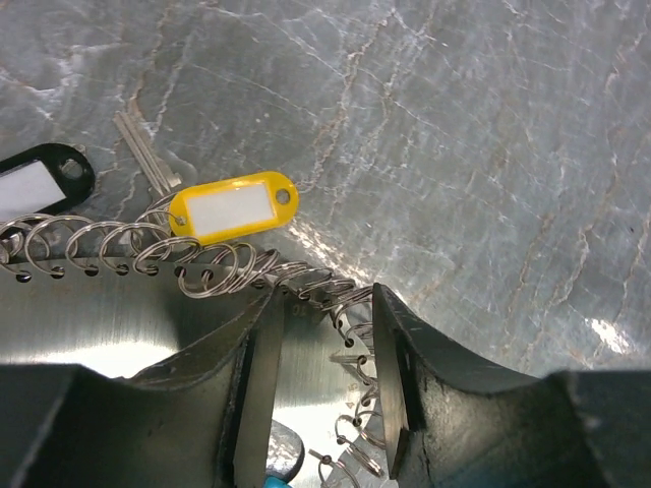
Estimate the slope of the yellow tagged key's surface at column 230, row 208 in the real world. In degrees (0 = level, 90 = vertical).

1°

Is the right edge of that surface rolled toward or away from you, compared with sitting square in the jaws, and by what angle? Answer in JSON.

{"direction": "away", "degrees": 18}

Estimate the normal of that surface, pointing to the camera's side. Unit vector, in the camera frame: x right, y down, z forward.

[0.30, 0.00, -0.95]

